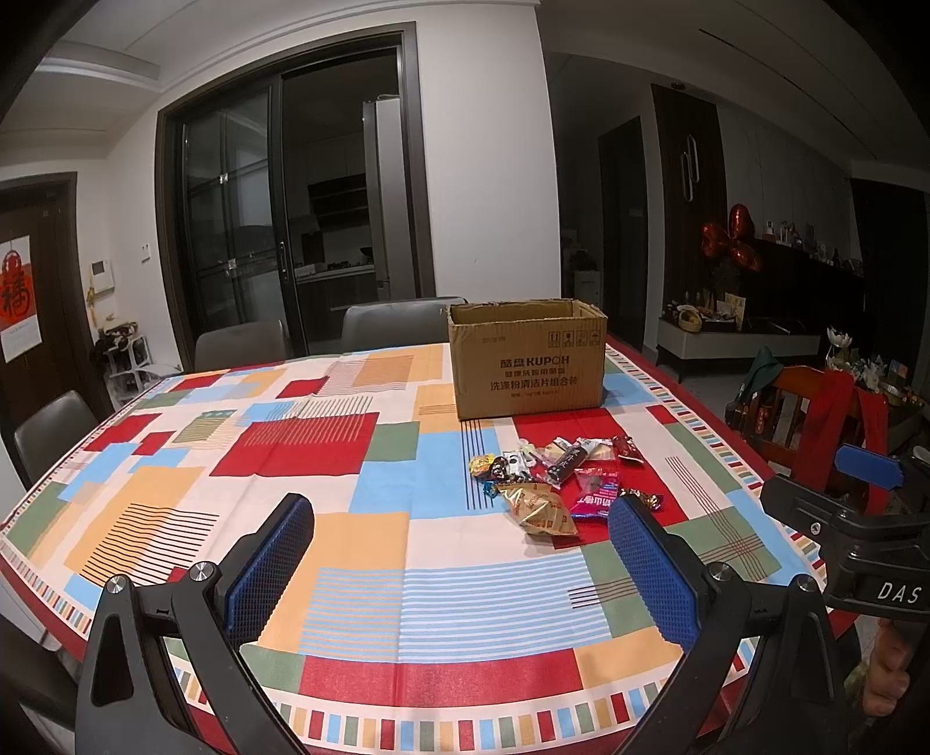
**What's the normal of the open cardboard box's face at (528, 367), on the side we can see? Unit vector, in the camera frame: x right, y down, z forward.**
(0.05, 0.41, -0.91)

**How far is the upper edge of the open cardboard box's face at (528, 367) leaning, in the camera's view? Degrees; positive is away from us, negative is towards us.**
-23

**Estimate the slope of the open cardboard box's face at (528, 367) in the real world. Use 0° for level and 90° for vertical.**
88°

